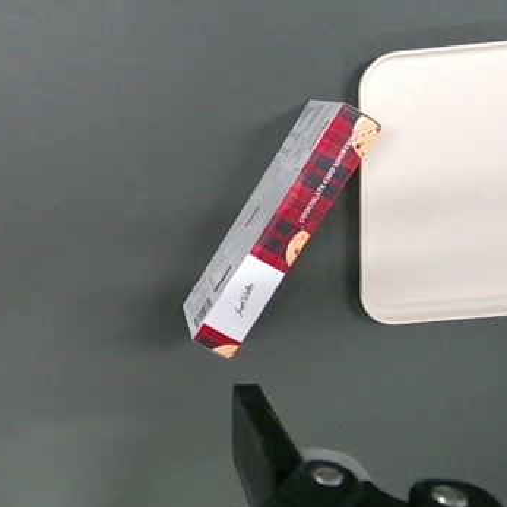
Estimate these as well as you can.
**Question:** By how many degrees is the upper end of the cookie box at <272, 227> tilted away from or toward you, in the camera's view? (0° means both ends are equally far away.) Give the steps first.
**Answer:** Ends: upper <349, 104>; lower <198, 343>
Axis, lower to upper (right, down, forward): x=0.52, y=-0.84, z=-0.13
Result: toward me by 5°

